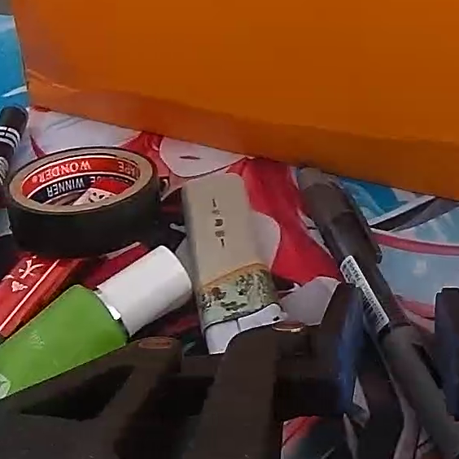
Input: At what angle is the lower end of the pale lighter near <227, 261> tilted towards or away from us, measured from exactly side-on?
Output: 49° towards us
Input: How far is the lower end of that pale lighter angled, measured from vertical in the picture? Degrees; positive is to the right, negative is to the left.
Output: 10
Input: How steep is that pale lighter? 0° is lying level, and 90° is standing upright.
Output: 1°
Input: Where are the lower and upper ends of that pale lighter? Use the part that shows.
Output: <244, 349> and <212, 174>
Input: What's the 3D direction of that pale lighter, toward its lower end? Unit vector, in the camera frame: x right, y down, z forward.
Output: (0.11, 0.63, -0.77)
